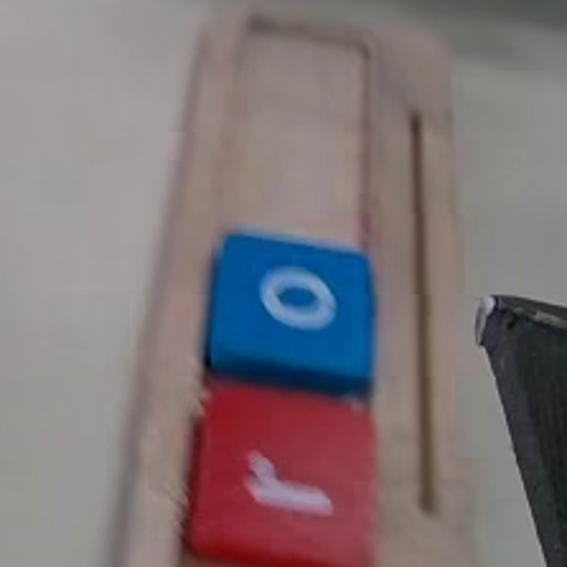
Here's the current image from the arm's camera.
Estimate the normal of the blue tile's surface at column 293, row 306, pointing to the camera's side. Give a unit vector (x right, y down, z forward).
[0.18, -0.60, -0.78]
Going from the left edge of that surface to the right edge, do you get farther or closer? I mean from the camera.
farther
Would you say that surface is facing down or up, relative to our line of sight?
up
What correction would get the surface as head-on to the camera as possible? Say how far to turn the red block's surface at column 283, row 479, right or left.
turn it 13 degrees left
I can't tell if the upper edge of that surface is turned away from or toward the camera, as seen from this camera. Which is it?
away
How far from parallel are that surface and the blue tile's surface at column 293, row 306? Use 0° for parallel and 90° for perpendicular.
1 degree
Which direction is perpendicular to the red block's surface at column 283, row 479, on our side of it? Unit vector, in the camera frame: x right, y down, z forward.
[0.20, -0.59, -0.78]
